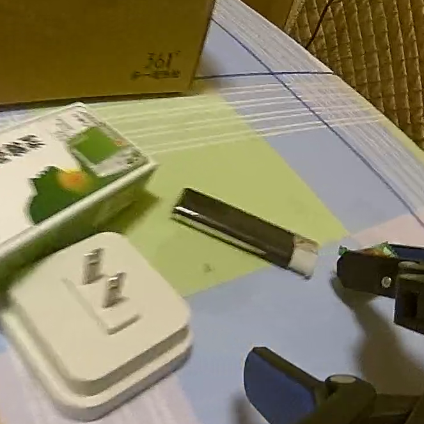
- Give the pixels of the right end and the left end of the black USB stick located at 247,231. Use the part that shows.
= 317,264 and 176,199
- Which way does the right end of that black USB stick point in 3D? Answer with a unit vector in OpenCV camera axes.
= x=0.91, y=0.41, z=-0.04
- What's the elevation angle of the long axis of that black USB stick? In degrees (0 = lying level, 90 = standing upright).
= 0°
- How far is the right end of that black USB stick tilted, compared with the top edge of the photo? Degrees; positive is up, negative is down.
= -25
